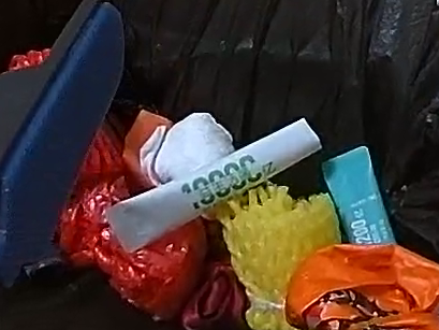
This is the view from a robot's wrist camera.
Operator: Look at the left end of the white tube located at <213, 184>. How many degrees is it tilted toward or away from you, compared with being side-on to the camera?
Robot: toward by 2°
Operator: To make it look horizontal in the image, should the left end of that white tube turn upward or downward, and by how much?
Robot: turn it up by 27°
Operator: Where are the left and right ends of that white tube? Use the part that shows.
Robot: <111, 233> and <314, 130>
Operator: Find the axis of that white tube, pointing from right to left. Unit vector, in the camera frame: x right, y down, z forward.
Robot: x=-0.88, y=0.48, z=-0.06
